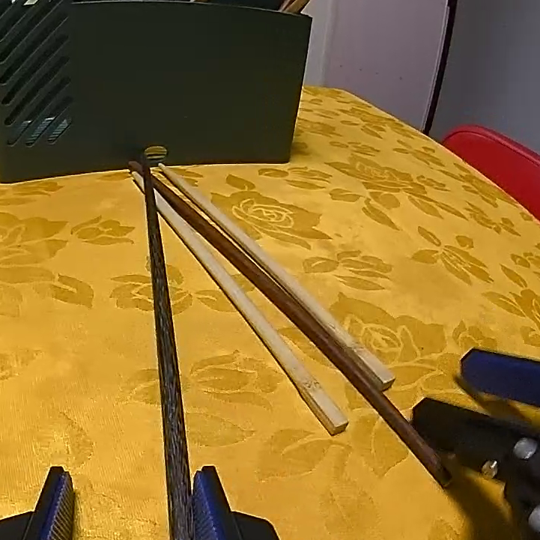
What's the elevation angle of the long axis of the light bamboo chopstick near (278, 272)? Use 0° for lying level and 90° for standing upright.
0 deg.
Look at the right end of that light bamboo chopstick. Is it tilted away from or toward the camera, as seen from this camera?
Toward.
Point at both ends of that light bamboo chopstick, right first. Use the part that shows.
(389, 388) and (158, 166)
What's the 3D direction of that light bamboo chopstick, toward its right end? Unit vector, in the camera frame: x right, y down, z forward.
x=0.57, y=0.55, z=-0.61
